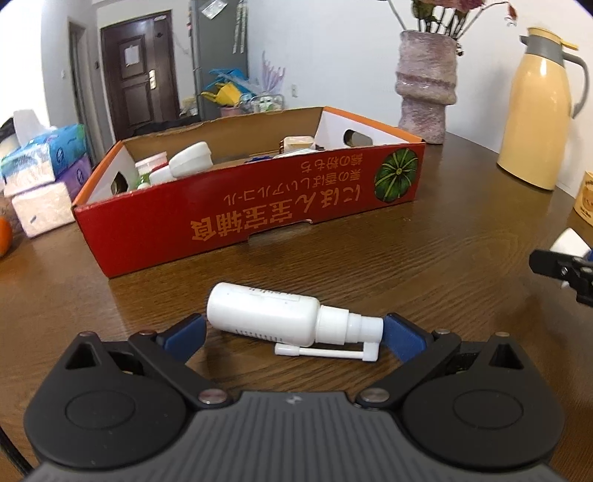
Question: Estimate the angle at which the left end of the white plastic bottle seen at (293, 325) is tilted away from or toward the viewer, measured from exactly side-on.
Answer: 1 deg away

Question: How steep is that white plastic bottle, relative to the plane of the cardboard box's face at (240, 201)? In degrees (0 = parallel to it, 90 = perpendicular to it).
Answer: 35 deg

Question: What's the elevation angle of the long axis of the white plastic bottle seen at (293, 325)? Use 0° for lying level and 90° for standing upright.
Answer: 9 deg

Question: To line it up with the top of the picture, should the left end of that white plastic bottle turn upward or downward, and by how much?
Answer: turn it 14 deg down

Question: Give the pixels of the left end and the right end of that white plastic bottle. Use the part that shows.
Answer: (207, 301) and (380, 344)

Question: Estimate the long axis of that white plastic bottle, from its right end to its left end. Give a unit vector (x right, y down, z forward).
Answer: x=-0.97, y=-0.23, z=0.07

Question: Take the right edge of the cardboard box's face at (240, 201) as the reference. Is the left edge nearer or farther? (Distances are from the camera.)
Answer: nearer

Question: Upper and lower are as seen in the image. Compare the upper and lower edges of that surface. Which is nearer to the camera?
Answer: upper

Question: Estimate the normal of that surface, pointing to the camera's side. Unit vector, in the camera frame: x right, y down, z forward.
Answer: x=0.40, y=0.58, z=-0.71

